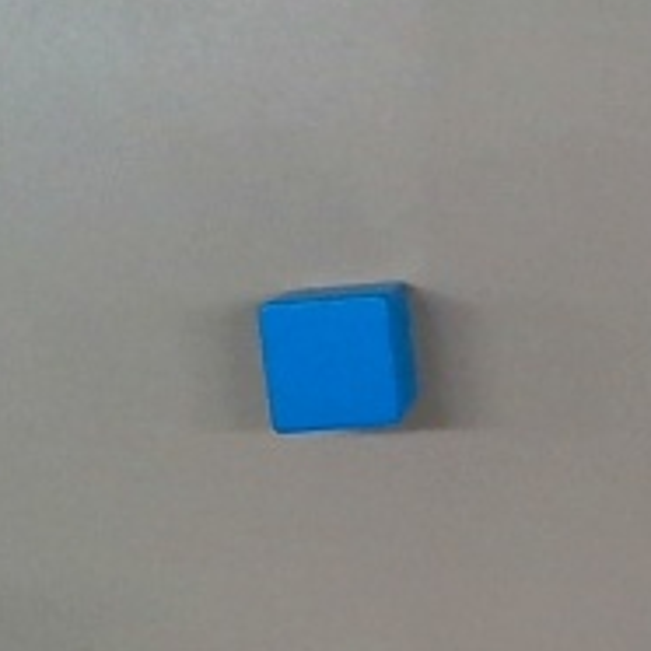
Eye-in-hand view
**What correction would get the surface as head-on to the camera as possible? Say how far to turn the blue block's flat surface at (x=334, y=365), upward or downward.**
Turn it upward by 8°

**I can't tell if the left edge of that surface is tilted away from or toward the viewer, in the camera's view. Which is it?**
Away from the viewer

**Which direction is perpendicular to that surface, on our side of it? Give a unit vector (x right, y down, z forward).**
x=-0.20, y=0.12, z=-0.97

